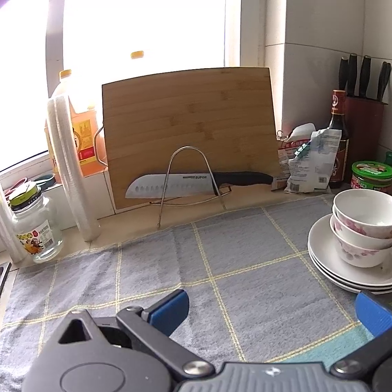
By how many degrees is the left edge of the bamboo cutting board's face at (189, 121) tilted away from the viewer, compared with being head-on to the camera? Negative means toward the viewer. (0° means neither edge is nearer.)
-7
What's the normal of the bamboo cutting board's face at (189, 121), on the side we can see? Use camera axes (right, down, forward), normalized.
x=0.15, y=0.12, z=-0.98
